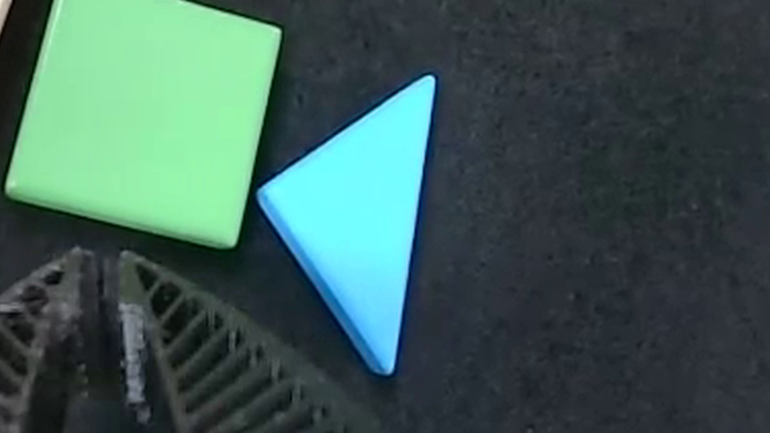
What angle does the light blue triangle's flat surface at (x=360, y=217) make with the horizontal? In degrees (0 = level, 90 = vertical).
1°.
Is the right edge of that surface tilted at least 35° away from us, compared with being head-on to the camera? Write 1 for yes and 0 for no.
0
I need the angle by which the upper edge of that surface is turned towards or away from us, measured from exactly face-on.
Away by 5°.
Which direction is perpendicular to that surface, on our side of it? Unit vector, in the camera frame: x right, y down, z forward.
x=0.34, y=-0.08, z=-0.94
